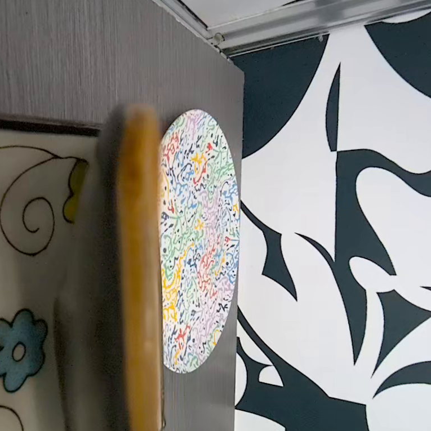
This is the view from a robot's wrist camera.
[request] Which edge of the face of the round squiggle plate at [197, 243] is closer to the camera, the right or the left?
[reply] left
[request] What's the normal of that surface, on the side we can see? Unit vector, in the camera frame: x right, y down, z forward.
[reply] (0.94, 0.02, -0.35)
